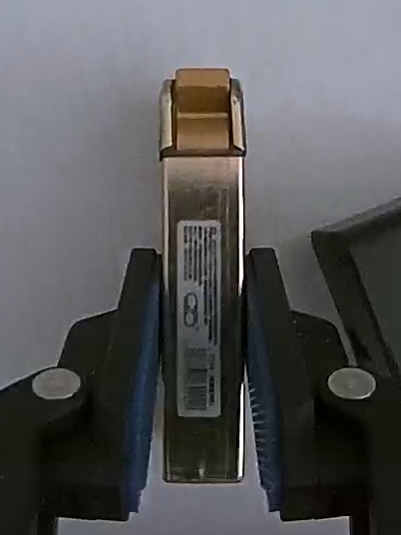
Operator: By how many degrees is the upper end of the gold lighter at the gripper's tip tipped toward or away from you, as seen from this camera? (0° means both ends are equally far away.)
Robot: 5 deg toward
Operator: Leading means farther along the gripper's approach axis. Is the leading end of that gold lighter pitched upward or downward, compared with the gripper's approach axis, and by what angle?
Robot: 64 deg up
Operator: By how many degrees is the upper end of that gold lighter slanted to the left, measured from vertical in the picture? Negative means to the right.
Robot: 0
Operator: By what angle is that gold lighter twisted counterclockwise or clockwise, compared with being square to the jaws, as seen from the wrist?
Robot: 0 deg
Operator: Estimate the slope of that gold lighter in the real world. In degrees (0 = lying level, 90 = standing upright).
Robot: 0 deg
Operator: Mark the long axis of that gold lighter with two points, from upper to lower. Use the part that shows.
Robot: <203, 69> and <202, 483>
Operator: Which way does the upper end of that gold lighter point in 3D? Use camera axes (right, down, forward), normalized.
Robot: (0.00, -1.00, -0.07)
